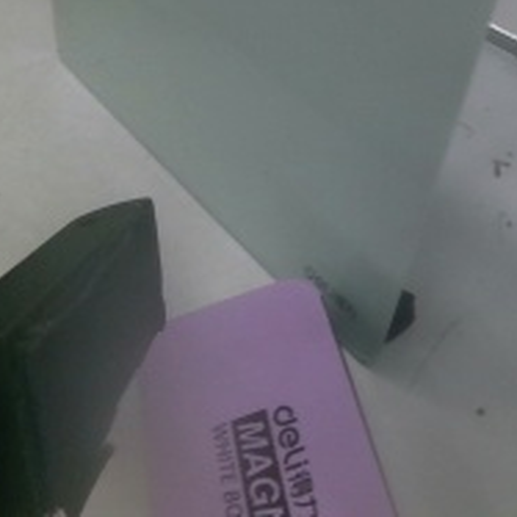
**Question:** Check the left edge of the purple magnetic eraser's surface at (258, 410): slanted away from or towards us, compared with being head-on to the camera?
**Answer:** Away

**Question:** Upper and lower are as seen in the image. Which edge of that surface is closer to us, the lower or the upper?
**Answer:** Lower

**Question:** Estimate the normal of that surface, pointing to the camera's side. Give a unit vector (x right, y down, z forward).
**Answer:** (-0.25, -0.53, -0.81)

